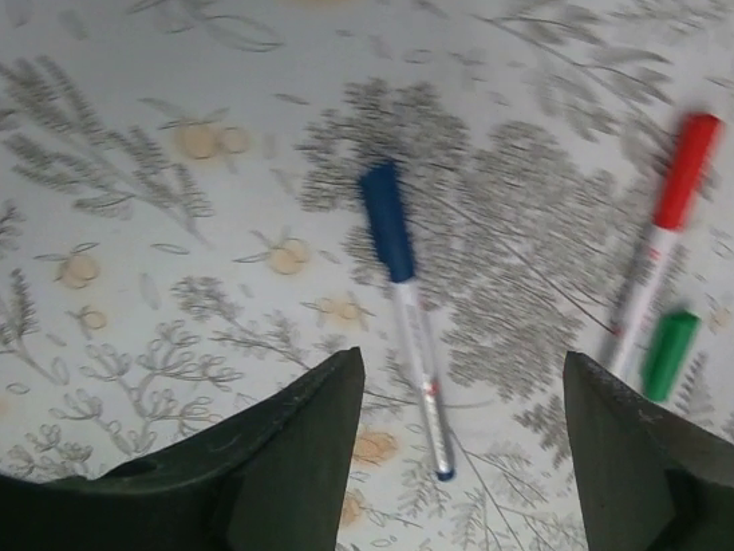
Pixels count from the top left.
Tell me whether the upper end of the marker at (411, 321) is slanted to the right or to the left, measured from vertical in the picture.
to the left
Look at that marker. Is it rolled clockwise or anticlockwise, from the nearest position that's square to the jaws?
anticlockwise
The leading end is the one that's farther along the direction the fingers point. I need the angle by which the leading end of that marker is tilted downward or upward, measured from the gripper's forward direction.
70° upward
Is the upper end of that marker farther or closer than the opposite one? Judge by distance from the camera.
closer
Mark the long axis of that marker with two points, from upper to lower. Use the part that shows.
(374, 164) and (450, 479)
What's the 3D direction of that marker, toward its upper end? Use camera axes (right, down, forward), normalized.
(-0.23, -0.87, -0.44)
